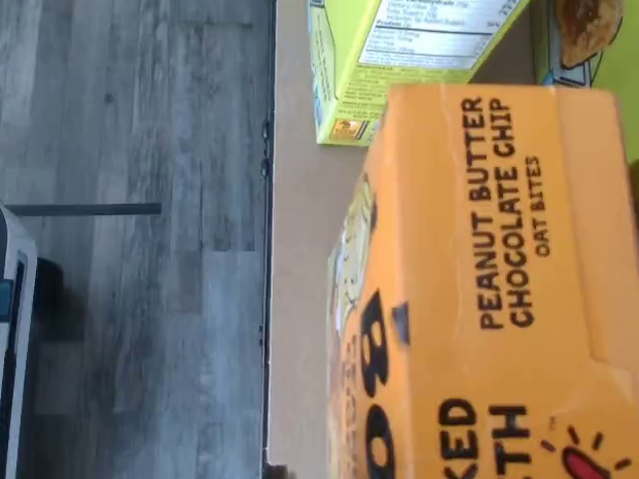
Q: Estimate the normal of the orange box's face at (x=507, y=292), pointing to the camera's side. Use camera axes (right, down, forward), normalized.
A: [0.03, -0.28, -0.96]
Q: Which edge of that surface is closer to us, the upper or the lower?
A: Lower.
